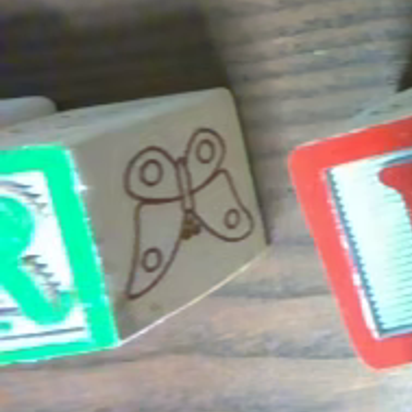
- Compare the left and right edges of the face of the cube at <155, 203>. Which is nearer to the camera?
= the left edge
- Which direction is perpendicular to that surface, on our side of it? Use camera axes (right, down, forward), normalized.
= (0.78, -0.06, -0.63)
